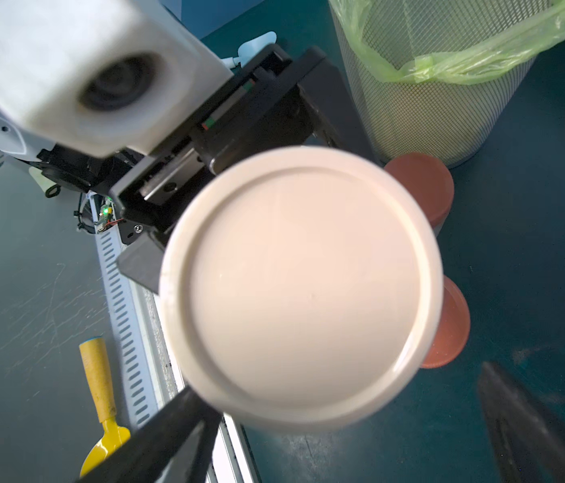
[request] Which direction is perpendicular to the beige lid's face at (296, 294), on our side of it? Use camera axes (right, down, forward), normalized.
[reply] x=-0.12, y=-0.01, z=-0.99
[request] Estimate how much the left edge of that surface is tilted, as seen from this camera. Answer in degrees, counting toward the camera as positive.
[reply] -4
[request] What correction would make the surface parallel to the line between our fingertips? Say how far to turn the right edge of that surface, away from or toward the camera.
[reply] turn it toward the camera by 6 degrees
